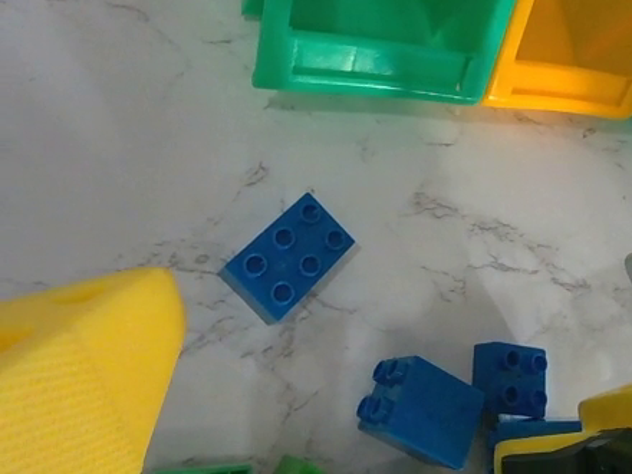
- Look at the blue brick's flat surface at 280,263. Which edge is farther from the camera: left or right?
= right
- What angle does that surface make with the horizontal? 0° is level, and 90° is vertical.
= 2 degrees
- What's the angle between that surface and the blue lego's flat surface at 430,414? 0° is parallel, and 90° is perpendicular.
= 3 degrees
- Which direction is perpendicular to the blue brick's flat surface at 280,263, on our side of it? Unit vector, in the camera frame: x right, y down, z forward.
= (0.31, -0.17, -0.93)
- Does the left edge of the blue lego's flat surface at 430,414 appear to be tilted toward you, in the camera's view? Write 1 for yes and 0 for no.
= 1
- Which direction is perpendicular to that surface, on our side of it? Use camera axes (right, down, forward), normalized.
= (0.28, -0.22, -0.93)
